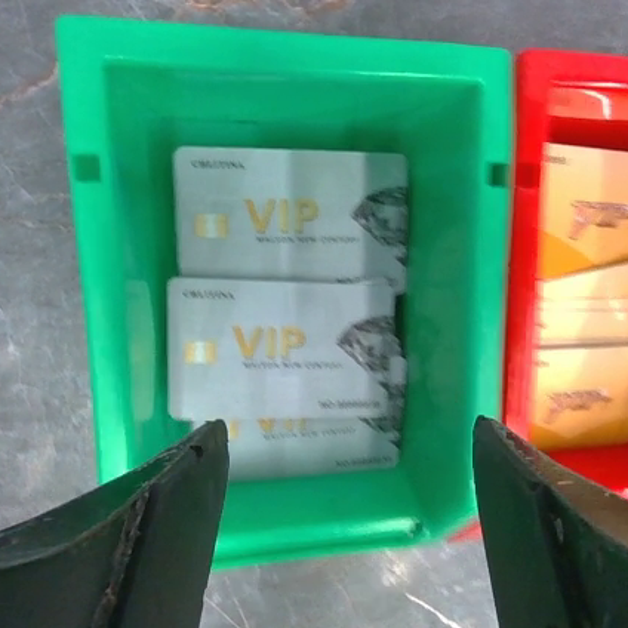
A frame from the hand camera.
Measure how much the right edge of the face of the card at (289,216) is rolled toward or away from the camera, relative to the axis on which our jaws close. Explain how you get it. Normal (right, down, forward): x=0.14, y=0.13, z=-0.98
Line between the fingertips: x=1.00, y=-0.01, z=-0.07
Result: away by 12 degrees
